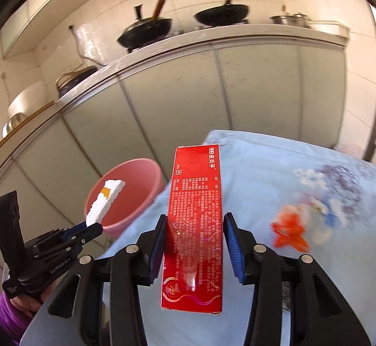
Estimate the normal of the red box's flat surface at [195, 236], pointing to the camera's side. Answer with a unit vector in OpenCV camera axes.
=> (-0.19, -0.55, -0.81)
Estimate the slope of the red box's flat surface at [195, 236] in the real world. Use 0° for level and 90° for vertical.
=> 14 degrees
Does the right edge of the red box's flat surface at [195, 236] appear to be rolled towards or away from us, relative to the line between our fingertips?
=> Towards
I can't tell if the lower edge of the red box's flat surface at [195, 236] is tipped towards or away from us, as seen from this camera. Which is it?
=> Towards
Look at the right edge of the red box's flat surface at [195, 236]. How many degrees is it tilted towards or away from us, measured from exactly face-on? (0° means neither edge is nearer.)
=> 9 degrees towards
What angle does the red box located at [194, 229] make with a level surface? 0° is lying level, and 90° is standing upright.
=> 12 degrees
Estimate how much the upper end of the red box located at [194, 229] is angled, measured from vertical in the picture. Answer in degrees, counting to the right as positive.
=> 3
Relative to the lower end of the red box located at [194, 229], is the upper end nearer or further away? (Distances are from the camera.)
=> Further away
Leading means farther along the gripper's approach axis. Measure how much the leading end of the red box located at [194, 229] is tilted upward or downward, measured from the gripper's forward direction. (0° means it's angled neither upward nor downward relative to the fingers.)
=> 43 degrees up
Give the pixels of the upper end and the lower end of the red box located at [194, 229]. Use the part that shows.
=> [198, 143] and [189, 312]
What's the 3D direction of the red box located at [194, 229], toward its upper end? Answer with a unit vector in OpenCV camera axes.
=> (0.07, -0.84, 0.54)
